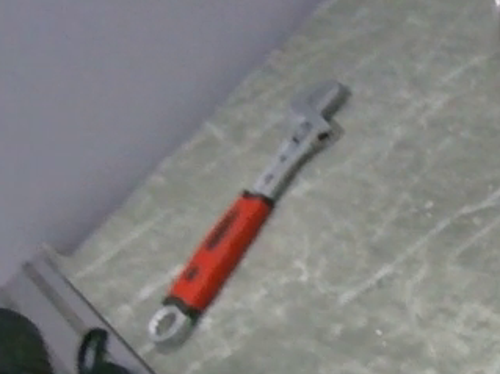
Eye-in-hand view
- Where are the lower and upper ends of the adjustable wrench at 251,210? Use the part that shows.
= 155,344 and 342,85
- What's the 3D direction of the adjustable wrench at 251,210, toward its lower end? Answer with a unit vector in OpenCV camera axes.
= [-0.54, 0.80, -0.27]
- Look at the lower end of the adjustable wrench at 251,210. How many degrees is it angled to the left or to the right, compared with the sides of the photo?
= 36° left
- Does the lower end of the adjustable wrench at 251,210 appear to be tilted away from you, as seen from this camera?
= no
